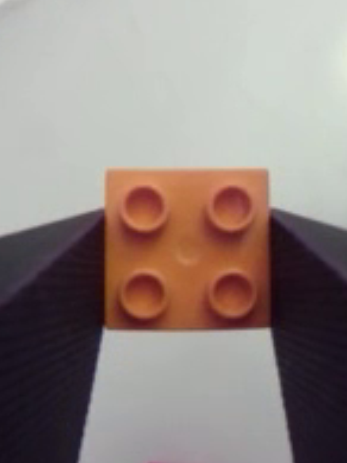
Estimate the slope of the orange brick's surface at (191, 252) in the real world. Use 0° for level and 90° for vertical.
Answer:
16 degrees
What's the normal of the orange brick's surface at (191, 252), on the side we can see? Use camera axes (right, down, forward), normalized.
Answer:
[-0.02, -0.03, -1.00]
